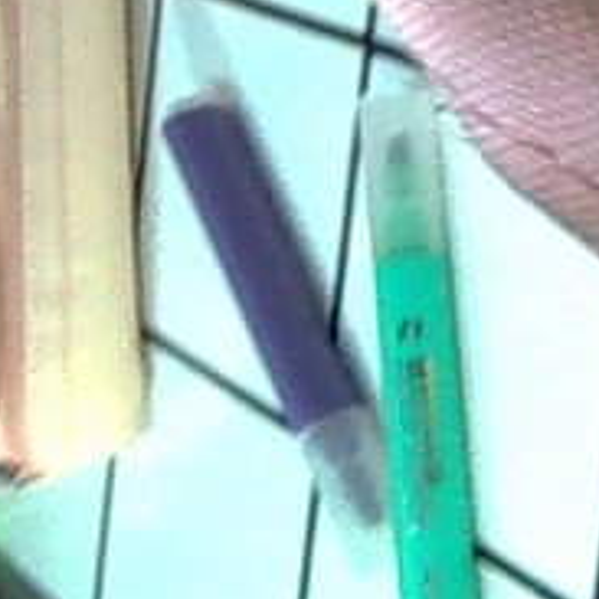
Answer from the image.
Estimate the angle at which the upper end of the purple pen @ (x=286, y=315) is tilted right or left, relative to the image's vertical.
23° left
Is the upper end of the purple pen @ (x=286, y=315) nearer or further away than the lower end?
Further away
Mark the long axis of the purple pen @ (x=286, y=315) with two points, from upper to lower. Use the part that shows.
(x=190, y=81) and (x=384, y=546)
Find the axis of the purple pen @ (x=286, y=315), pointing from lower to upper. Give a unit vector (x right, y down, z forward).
(-0.34, -0.83, 0.45)
